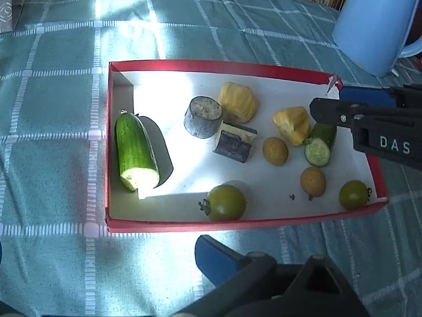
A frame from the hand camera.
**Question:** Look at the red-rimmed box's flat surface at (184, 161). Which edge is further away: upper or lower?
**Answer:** Upper

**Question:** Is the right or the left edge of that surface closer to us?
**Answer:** Left

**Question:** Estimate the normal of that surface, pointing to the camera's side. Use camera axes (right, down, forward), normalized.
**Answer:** x=0.25, y=-0.52, z=-0.82

